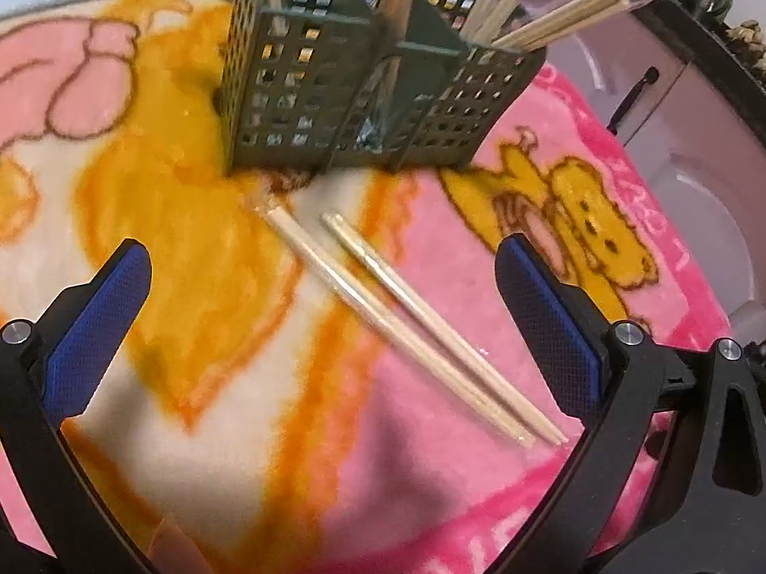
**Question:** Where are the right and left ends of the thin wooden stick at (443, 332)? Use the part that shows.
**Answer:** (562, 445) and (326, 212)

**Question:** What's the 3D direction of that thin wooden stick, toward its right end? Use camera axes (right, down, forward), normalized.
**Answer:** x=0.69, y=0.72, z=-0.05

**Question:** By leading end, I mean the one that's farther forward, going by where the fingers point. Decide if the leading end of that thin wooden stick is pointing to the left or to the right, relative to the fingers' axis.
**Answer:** To the left.

